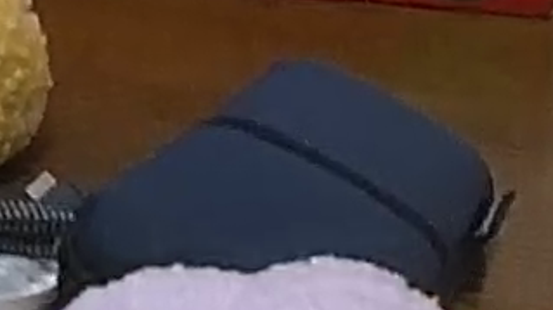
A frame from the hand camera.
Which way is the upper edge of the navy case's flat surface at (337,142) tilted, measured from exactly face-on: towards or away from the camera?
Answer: away
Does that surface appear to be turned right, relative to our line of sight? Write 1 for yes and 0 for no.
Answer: 1
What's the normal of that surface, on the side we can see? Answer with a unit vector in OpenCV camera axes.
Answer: [0.40, -0.81, -0.43]
